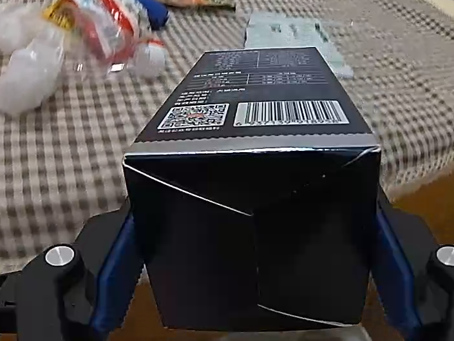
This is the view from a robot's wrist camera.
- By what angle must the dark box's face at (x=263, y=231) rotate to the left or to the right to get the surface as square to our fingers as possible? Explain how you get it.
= Normal (right, down, forward): [-0.09, 0.41, -0.91]
Fingers: [0.05, -0.48, 0.88]
Result: turn it right by 2 deg
